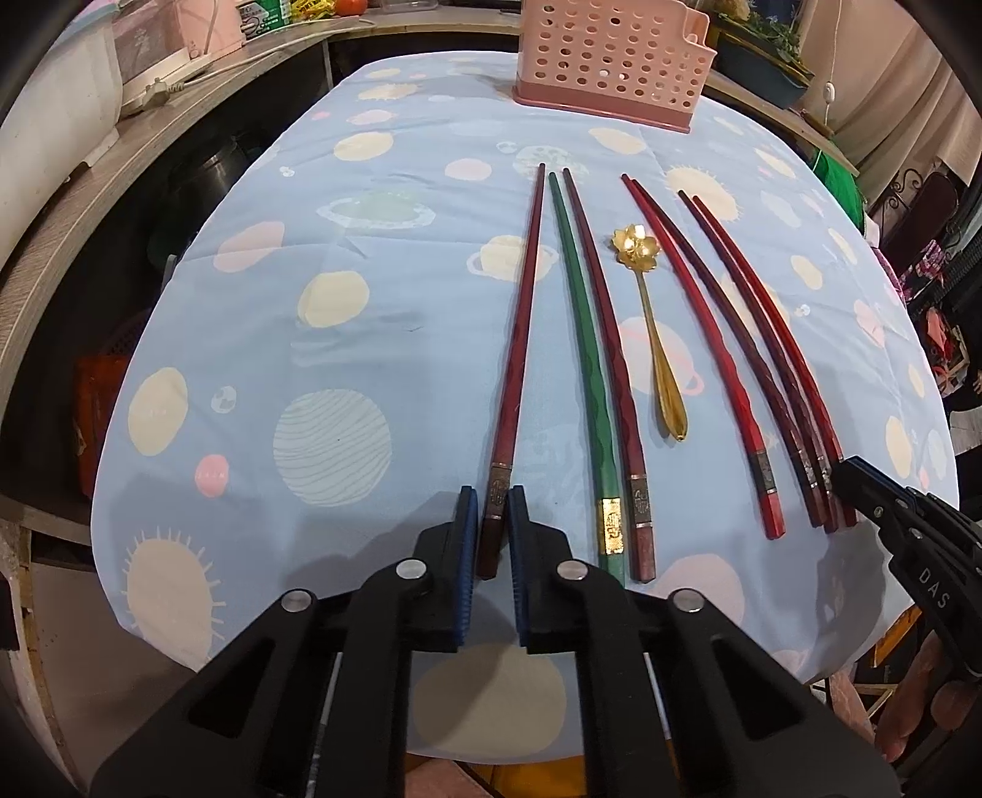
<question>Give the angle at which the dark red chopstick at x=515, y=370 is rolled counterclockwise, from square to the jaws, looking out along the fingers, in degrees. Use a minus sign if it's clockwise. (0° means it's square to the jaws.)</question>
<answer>-11</answer>
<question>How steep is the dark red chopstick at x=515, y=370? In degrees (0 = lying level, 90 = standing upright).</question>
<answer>0 degrees</answer>
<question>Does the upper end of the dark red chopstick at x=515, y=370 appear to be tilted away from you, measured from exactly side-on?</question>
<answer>yes</answer>
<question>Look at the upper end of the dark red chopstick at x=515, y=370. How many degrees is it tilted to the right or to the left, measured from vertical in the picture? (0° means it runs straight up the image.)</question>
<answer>right by 8 degrees</answer>
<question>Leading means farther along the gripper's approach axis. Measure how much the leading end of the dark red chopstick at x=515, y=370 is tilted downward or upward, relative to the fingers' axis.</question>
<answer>up by 50 degrees</answer>
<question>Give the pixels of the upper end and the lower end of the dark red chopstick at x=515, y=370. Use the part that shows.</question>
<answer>x=541, y=163 and x=484, y=578</answer>
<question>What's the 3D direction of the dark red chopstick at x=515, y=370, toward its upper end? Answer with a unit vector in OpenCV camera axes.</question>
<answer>x=0.15, y=-0.90, z=0.42</answer>
